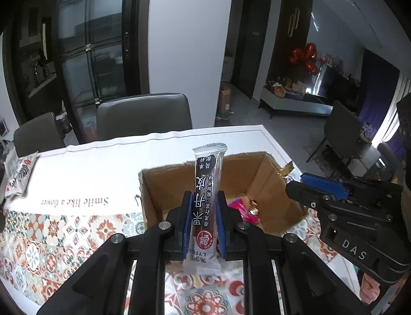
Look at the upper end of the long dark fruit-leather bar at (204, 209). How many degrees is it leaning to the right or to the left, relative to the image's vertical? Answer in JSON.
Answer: {"direction": "right", "degrees": 4}
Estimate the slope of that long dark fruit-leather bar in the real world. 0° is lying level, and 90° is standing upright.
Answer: 23°
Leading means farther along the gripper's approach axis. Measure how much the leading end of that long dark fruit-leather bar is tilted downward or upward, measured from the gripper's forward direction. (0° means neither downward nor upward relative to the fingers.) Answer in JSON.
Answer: {"direction": "up", "degrees": 51}
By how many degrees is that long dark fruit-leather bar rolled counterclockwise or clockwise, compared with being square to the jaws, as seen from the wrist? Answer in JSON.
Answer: {"direction": "CW", "degrees": 5}
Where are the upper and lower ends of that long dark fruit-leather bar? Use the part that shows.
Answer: (209, 142) and (199, 275)
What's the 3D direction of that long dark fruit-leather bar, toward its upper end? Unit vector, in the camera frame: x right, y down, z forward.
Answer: [0.07, -0.92, 0.38]
